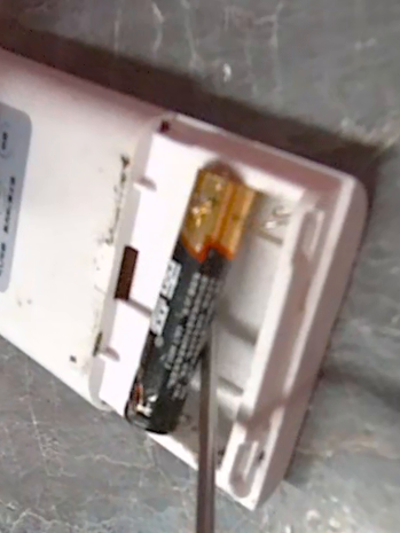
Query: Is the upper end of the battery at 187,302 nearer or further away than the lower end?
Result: Nearer
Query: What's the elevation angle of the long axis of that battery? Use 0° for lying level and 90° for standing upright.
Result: 0 degrees
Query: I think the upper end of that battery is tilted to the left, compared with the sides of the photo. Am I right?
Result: Nope
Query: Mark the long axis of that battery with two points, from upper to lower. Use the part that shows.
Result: 231,169 and 146,430
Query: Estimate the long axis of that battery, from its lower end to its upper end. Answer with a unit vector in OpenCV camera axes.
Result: (0.32, -0.91, -0.28)
